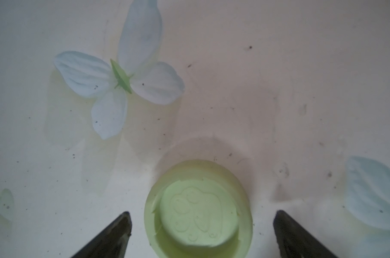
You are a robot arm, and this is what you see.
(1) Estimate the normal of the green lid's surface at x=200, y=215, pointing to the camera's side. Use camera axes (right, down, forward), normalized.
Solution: (-0.23, 0.05, -0.97)
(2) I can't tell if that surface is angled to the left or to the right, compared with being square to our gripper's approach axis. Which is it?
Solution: Left
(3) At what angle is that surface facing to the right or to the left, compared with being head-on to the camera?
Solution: 13 deg left
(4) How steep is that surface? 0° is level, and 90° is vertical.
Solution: 0 deg
